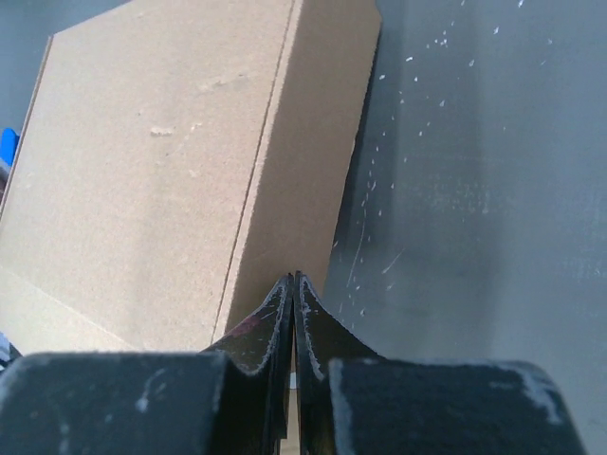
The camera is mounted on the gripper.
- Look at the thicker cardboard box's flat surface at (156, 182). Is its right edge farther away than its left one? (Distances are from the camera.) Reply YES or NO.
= NO
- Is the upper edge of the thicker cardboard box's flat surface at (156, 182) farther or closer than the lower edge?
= farther
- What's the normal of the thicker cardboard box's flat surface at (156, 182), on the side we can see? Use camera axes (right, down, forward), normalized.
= x=-0.57, y=-0.17, z=-0.80
